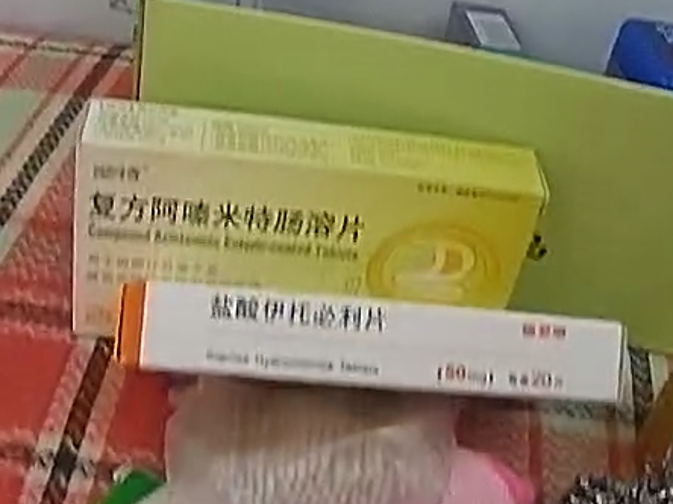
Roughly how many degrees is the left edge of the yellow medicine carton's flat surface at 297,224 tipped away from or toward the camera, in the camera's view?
0°.
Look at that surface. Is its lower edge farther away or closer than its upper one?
Farther away.
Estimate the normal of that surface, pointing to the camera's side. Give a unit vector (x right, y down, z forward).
[0.03, 0.59, -0.81]
